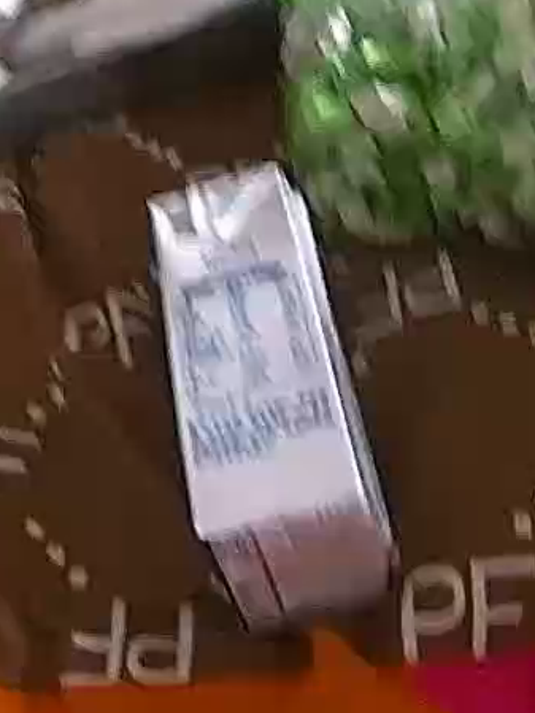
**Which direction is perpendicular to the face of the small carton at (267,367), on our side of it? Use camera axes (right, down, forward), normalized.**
(-0.19, -0.62, -0.76)

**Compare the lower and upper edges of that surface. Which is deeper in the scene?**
upper

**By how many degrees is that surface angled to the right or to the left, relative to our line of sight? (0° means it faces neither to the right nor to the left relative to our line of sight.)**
left by 14°

